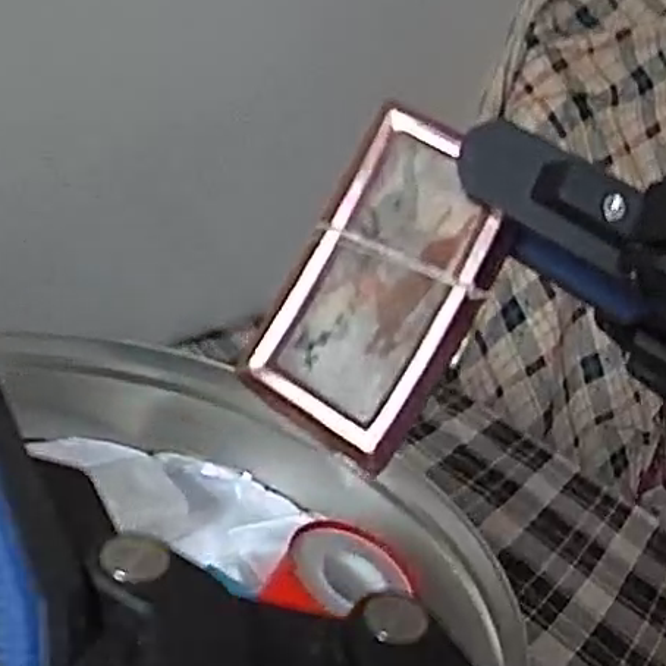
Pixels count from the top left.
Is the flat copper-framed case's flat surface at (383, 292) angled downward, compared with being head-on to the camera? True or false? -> False.
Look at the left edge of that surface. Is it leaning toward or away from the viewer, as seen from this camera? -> Away from the viewer.
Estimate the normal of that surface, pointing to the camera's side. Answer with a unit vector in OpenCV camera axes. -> x=-0.21, y=-0.21, z=-0.95
